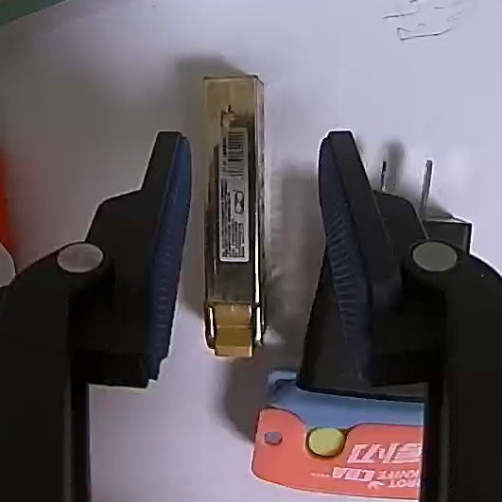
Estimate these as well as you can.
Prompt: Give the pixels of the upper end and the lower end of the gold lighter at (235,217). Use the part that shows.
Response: (237,75) and (233,357)

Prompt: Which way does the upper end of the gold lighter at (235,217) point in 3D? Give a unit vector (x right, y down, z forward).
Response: (0.02, -0.98, -0.19)

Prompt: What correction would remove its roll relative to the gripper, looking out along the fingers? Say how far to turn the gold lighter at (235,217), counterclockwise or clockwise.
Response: turn it 1° counterclockwise

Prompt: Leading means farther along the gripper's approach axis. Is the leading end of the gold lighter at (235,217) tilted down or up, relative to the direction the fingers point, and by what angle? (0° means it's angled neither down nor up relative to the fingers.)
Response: 61° up

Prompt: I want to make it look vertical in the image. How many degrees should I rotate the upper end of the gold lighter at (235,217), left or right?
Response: turn it 1° left

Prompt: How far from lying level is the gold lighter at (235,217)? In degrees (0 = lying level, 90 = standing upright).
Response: 1°

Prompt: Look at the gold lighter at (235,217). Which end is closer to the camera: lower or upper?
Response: upper

